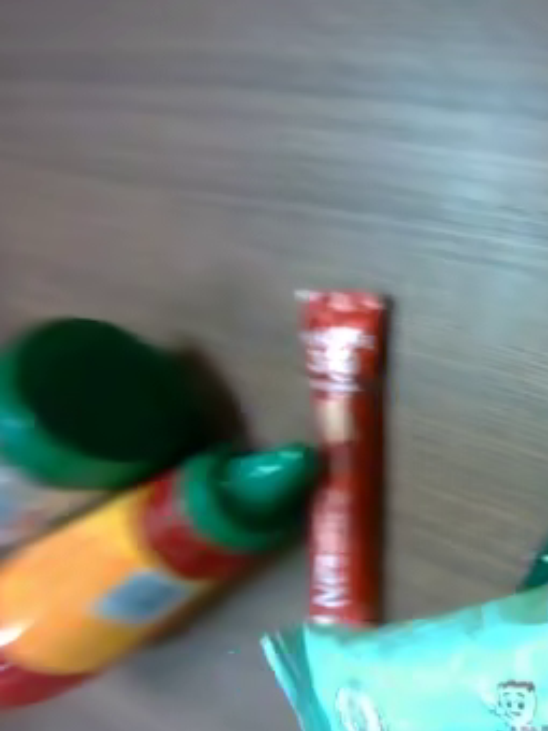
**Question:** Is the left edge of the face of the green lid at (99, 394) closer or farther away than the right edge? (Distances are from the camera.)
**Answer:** Closer

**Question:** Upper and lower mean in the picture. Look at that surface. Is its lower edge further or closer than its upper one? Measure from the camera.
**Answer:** Closer

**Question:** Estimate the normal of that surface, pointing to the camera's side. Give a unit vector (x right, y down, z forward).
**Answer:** (0.52, -0.44, -0.73)

